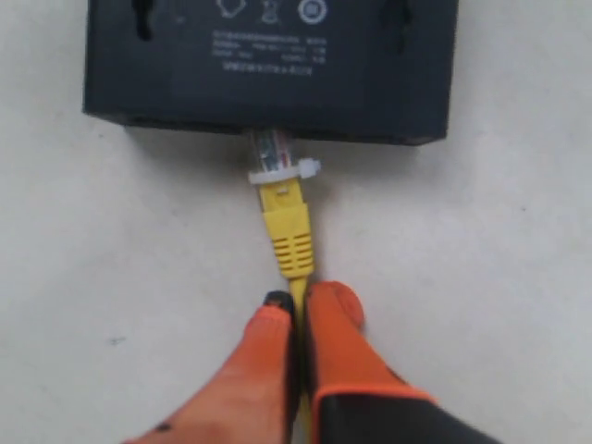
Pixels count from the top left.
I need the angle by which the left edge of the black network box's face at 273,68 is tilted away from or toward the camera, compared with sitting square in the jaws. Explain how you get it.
Normal (right, down, forward): (0.04, 0.13, -0.99)
Line between the fingertips: (1.00, 0.02, 0.02)
Result: toward the camera by 1°
